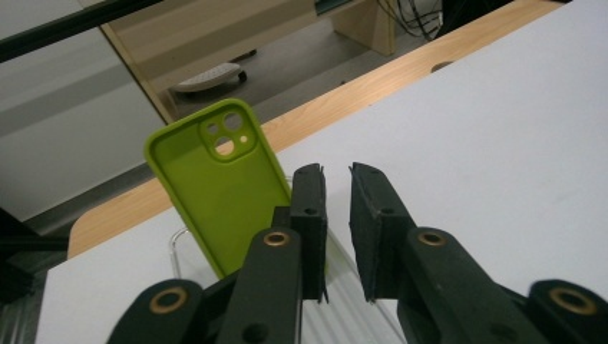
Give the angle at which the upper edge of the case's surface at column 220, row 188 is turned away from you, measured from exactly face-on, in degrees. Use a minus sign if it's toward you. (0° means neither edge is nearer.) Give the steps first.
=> Normal (right, down, forward): (0.24, 0.15, -0.96)
Result: -11
